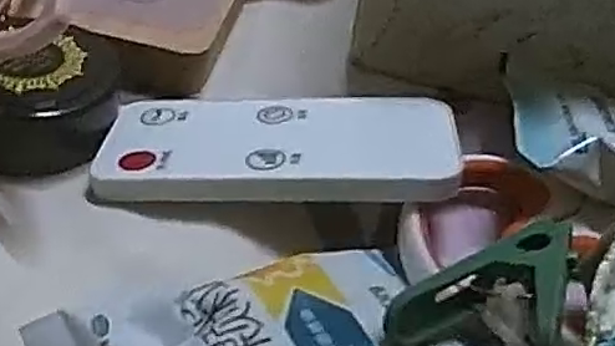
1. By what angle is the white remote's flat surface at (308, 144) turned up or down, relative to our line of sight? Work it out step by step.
Normal (right, down, forward): (-0.10, -0.81, -0.58)
Result: 56 degrees up
